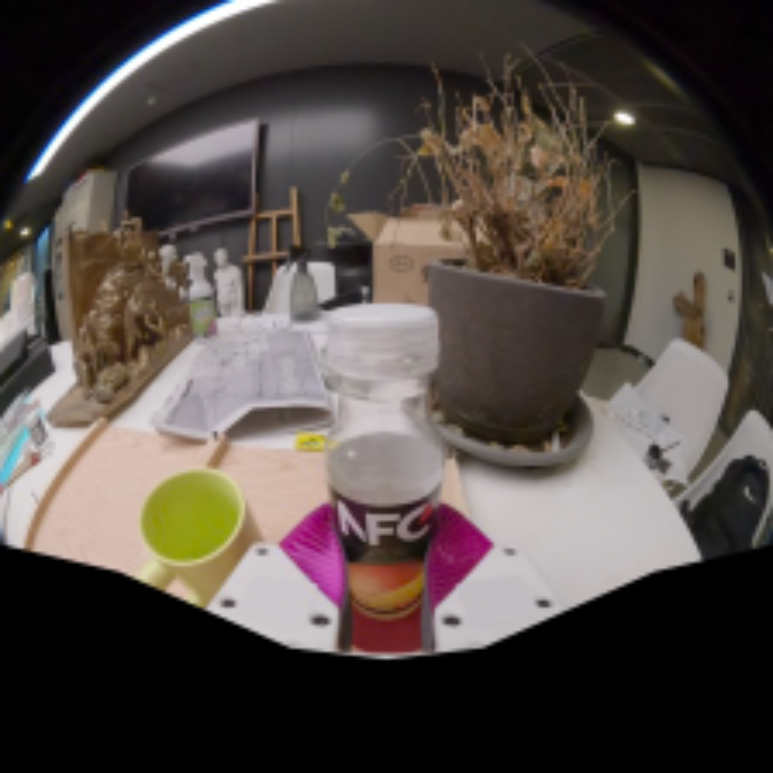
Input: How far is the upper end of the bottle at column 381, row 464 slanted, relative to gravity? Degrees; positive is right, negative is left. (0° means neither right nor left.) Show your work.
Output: Ends: upper column 377, row 305; lower column 387, row 619
Axis, lower to upper (right, down, forward): [-0.02, -0.96, -0.29]
Up: [0.02, -0.87, -0.50]
Result: -2
